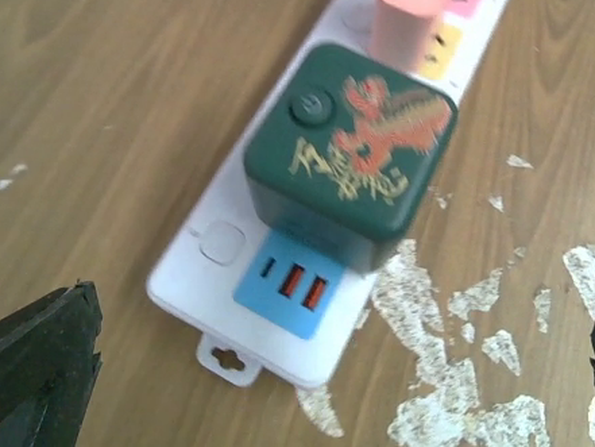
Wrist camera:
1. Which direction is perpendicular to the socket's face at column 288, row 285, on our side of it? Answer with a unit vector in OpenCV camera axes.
(-0.02, -0.21, -0.98)
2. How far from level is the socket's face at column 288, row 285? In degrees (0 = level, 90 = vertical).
5 degrees
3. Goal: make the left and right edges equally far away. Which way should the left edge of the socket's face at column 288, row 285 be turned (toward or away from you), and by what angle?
Turn it 2 degrees toward me
